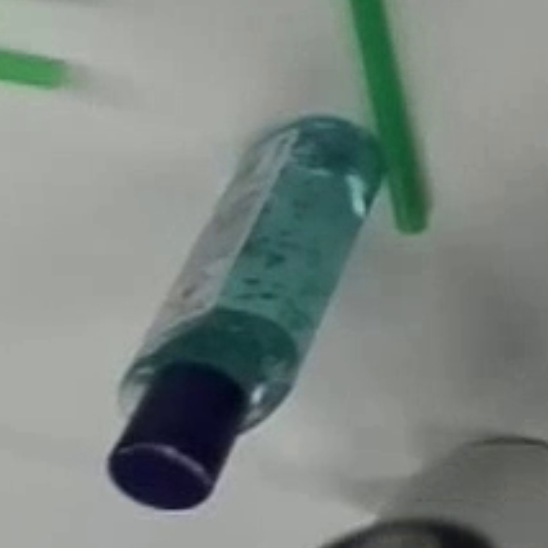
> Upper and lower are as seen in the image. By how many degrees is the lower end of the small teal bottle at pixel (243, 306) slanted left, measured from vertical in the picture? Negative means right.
27
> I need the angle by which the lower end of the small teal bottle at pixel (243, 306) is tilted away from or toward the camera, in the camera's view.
42 degrees toward the camera
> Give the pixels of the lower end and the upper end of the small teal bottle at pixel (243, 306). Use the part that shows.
(141, 503) and (340, 118)
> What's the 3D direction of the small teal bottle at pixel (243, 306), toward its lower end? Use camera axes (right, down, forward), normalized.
(-0.31, 0.67, -0.67)
